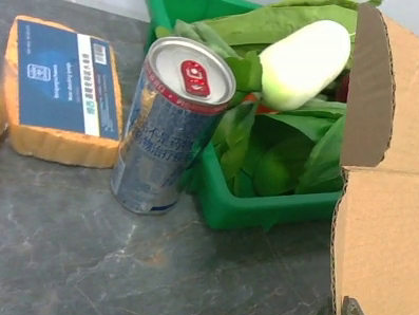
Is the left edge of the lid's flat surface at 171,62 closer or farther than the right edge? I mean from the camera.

Closer

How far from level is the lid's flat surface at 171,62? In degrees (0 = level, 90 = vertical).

6 degrees

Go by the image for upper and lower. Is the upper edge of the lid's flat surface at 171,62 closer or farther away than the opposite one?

Farther away

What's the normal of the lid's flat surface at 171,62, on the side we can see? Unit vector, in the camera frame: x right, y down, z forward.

x=0.24, y=-0.56, z=-0.79

